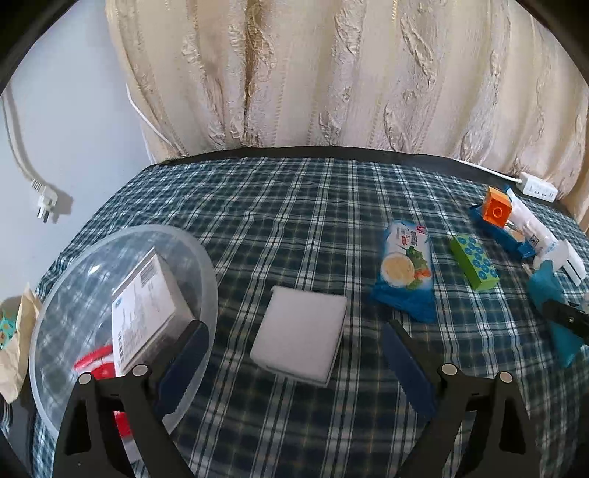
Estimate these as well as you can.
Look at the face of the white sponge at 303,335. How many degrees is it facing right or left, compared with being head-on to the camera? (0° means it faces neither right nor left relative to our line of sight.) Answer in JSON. {"direction": "left", "degrees": 6}
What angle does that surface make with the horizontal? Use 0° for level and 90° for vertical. 6°
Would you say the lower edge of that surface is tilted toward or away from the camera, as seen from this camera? toward
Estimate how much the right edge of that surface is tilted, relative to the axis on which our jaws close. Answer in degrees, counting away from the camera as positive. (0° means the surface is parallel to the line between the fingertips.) -8
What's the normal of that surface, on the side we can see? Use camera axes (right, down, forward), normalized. [-0.14, -0.69, -0.71]
